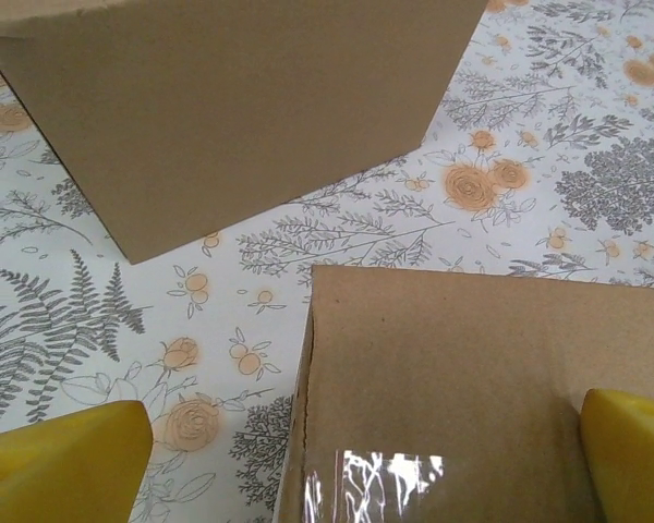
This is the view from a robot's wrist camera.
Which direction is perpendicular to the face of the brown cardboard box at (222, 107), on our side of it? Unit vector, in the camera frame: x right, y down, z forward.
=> [0.51, 0.81, -0.30]
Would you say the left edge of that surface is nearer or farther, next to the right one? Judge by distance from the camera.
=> nearer
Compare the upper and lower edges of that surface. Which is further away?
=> the lower edge
